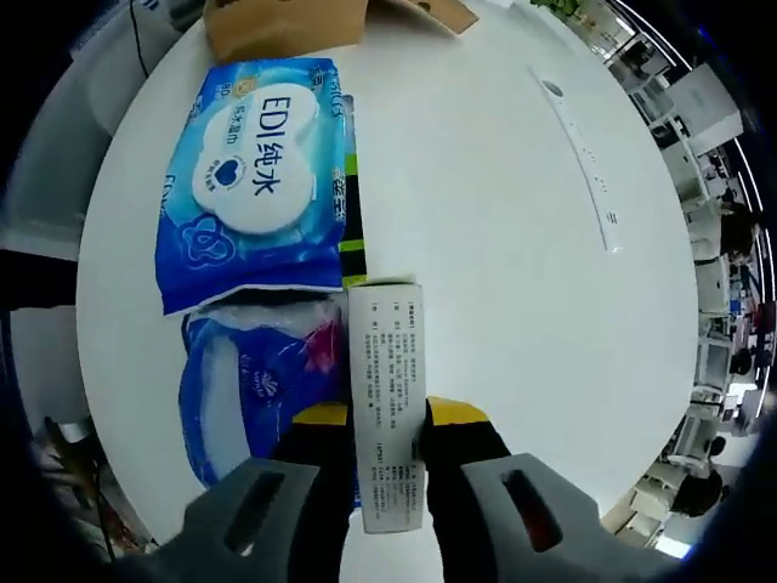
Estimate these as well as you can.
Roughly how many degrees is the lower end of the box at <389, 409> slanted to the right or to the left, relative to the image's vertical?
1 degree right

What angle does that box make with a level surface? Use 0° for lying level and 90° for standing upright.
3 degrees

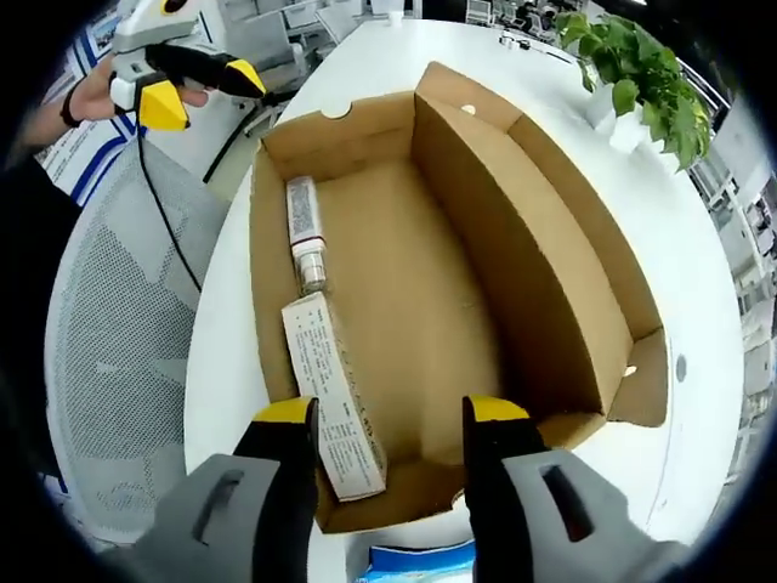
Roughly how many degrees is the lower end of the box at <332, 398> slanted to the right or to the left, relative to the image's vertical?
19 degrees right

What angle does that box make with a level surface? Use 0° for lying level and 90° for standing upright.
2 degrees

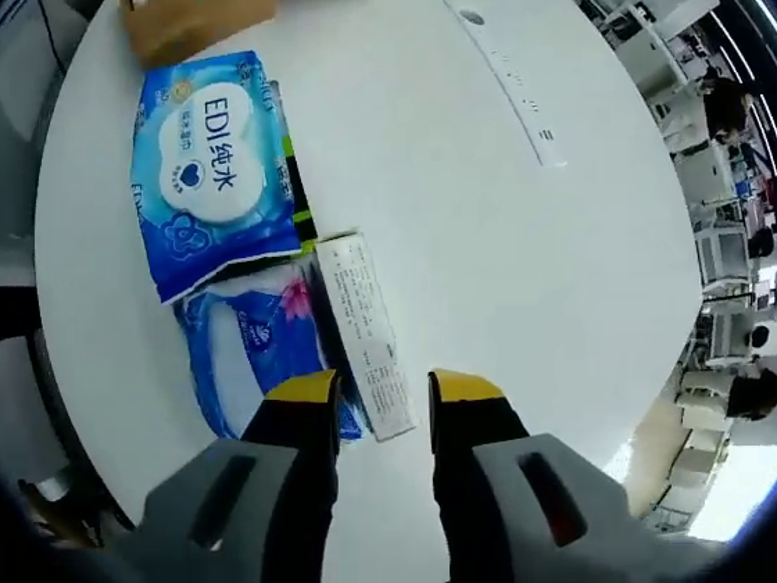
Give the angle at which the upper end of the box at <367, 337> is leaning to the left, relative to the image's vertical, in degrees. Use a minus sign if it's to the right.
17

